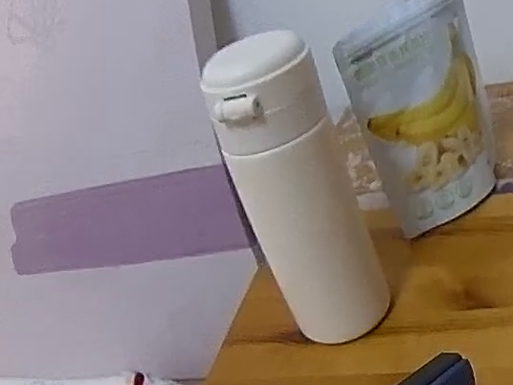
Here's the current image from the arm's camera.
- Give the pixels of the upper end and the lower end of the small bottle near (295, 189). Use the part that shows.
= (248, 37) and (354, 338)
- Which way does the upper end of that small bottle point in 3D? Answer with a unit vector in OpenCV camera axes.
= (-0.34, -0.83, -0.45)
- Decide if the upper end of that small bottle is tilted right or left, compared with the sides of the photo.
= left
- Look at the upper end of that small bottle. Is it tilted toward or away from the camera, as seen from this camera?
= toward
